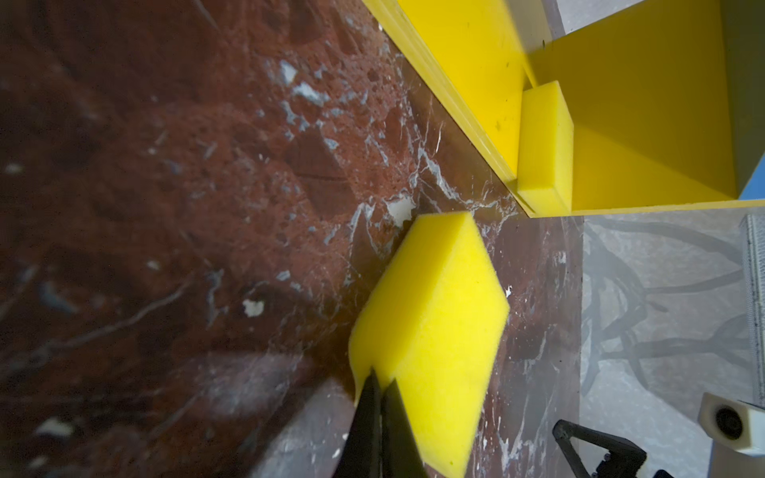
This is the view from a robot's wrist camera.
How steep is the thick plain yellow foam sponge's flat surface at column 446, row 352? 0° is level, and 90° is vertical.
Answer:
3°
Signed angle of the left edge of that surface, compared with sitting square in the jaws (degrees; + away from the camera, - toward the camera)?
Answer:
-42
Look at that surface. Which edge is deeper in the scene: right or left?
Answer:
the right edge
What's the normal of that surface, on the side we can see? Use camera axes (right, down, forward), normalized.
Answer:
(0.69, -0.04, -0.73)
